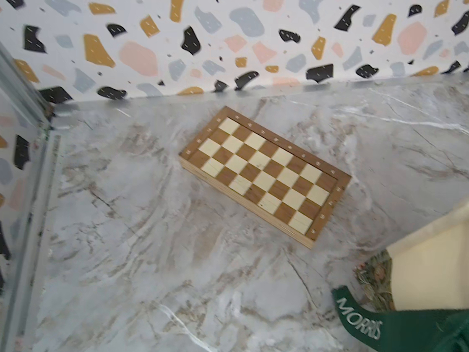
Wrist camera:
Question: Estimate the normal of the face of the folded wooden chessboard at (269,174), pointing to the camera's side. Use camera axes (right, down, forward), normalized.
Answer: (-0.04, -0.56, -0.83)

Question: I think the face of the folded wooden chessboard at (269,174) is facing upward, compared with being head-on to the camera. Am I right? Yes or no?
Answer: yes

